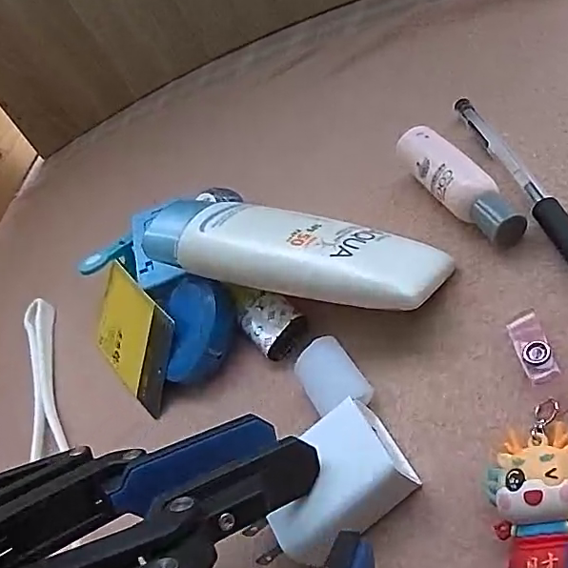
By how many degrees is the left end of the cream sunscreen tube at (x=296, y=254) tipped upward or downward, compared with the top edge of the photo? 11 degrees up
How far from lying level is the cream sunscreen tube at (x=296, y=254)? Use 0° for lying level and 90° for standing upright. 10 degrees
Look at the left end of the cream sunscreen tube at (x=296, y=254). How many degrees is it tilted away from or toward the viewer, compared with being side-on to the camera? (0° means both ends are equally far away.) 38 degrees away
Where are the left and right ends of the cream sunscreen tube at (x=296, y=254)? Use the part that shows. (x=143, y=227) and (x=449, y=287)
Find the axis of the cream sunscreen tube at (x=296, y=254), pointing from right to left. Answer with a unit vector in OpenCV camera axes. (-0.79, -0.19, 0.58)
